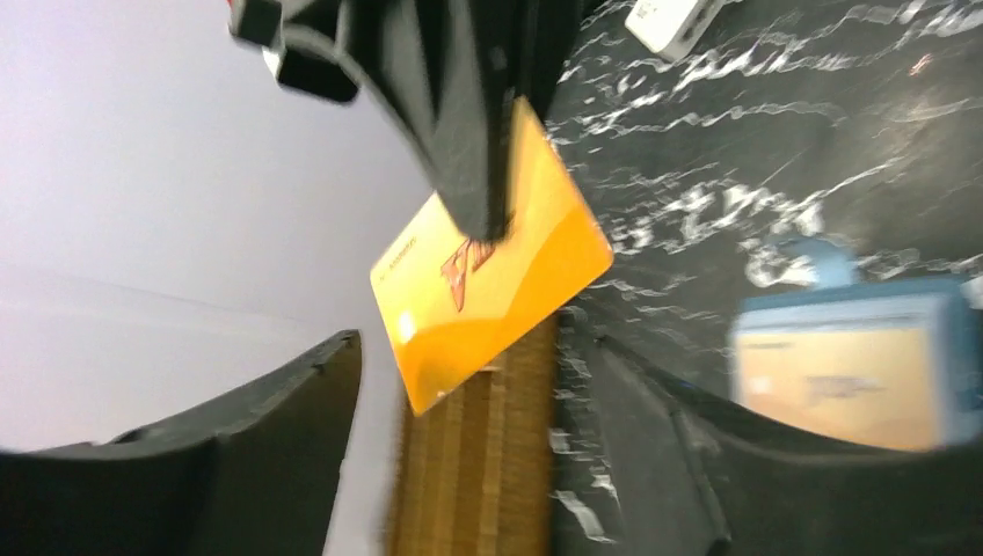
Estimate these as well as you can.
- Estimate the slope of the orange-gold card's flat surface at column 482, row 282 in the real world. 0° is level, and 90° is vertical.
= 20 deg
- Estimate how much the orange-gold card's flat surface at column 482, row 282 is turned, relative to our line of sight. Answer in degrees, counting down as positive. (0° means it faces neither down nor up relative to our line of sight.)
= -1
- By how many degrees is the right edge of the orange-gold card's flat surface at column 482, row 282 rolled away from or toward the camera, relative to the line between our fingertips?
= Toward the camera by 46 deg
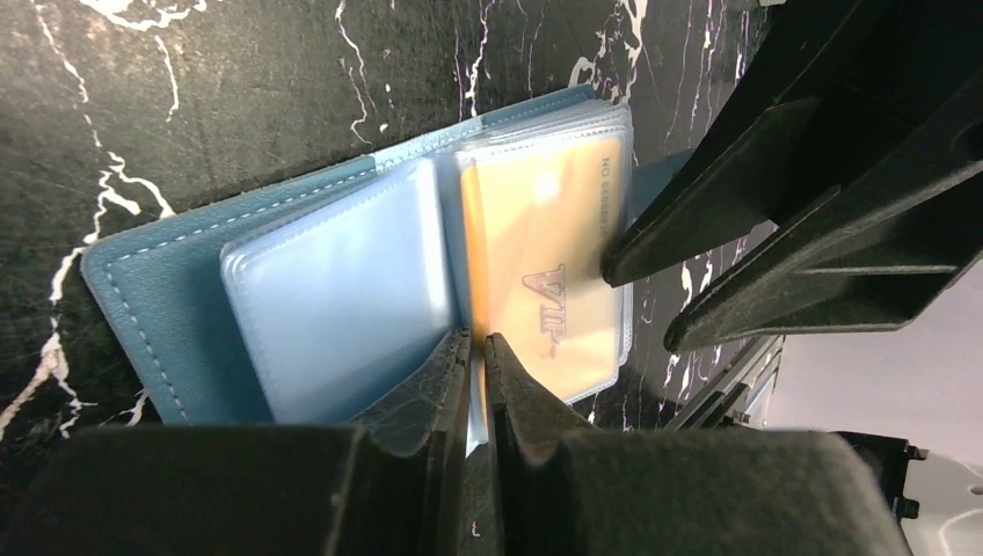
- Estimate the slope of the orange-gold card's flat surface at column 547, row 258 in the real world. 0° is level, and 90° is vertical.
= 17 deg
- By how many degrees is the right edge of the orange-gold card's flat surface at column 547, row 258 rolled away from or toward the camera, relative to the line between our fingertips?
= Away from the camera by 33 deg
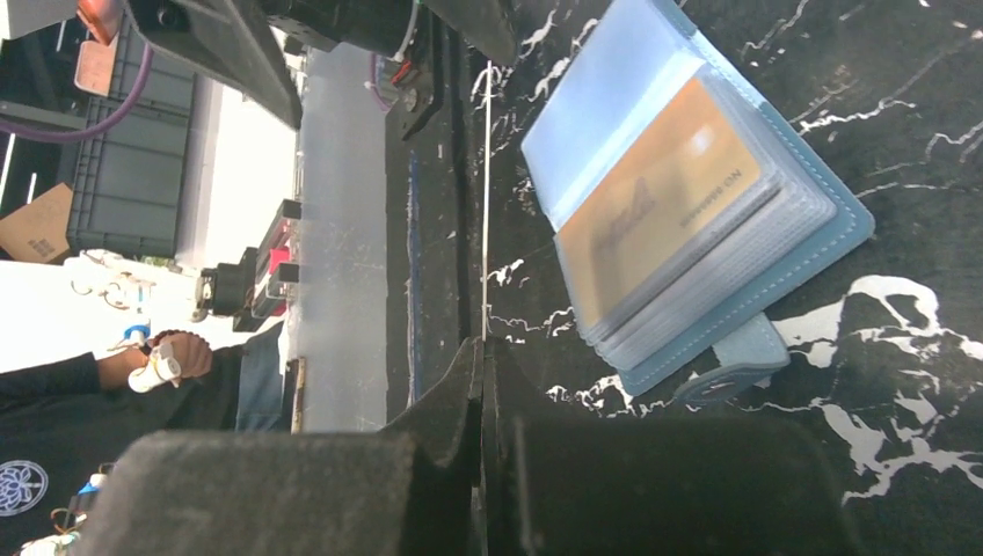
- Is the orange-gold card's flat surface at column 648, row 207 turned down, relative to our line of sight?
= No
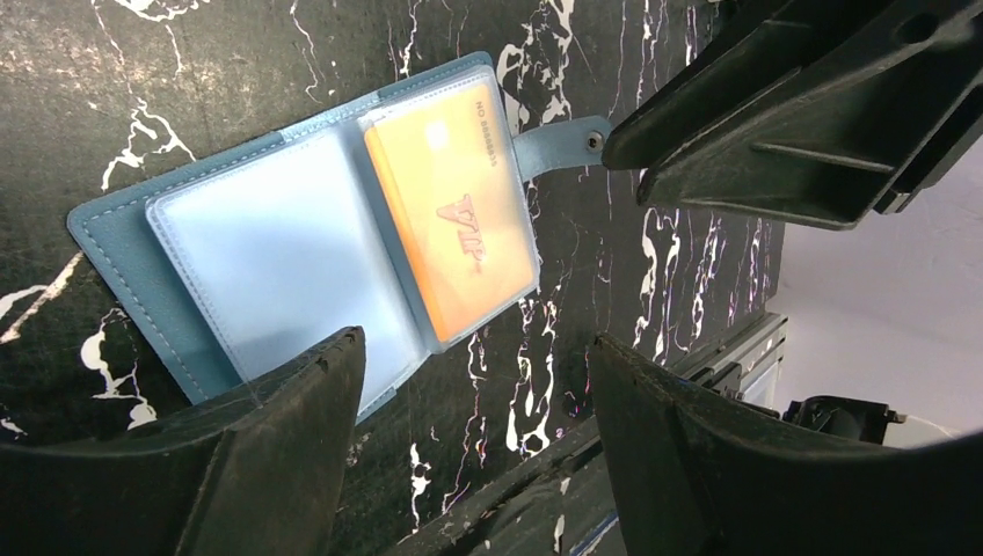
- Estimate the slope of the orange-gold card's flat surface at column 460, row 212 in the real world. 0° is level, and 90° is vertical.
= 7 deg
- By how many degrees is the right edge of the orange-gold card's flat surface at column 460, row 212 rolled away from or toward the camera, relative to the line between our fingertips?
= Away from the camera by 39 deg
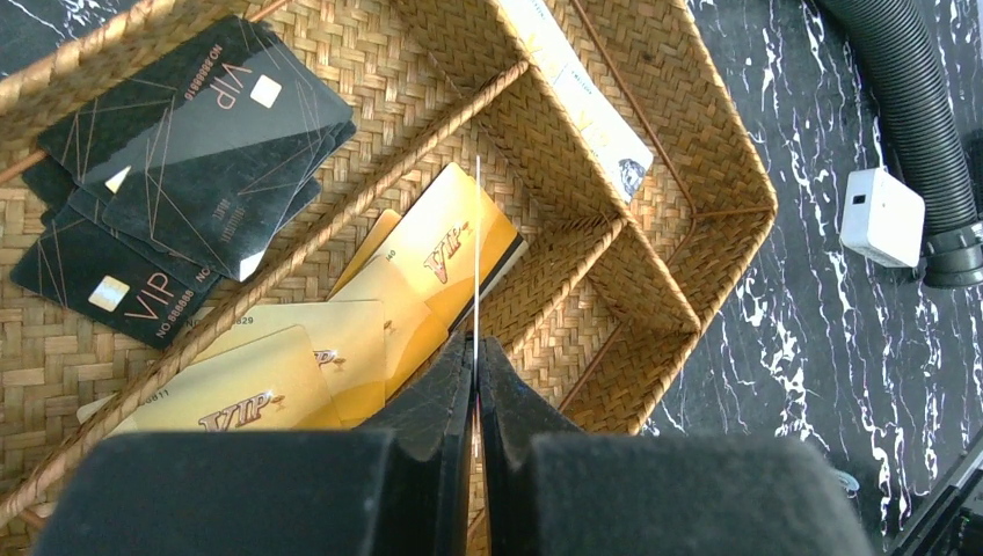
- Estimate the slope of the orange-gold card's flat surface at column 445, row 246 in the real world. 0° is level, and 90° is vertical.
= 1 deg
